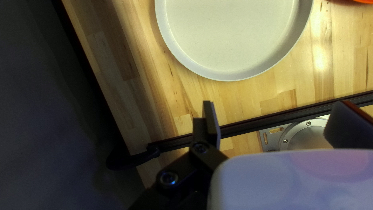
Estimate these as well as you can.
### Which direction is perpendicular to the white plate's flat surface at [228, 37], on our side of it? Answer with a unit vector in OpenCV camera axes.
(-0.01, 0.31, -0.95)

